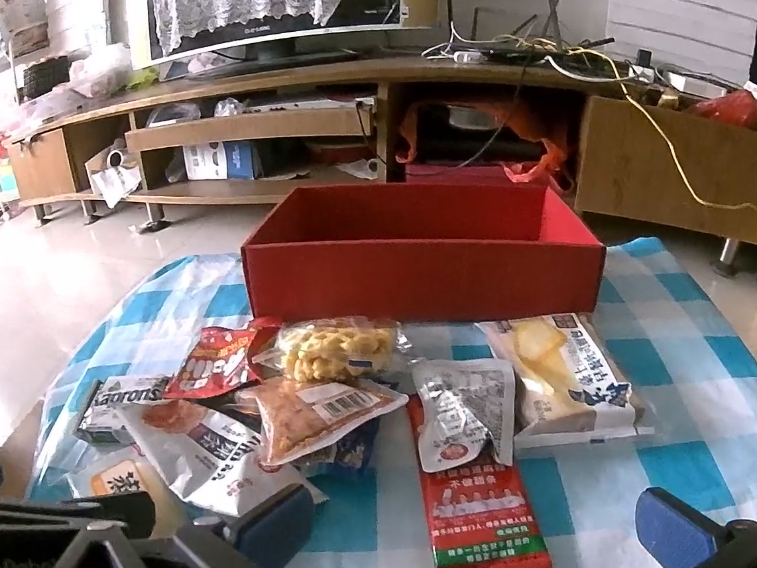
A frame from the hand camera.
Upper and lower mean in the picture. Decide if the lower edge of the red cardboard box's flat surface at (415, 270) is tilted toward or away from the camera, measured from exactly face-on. away
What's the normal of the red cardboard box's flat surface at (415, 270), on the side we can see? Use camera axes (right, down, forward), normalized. (-0.07, 0.42, -0.90)
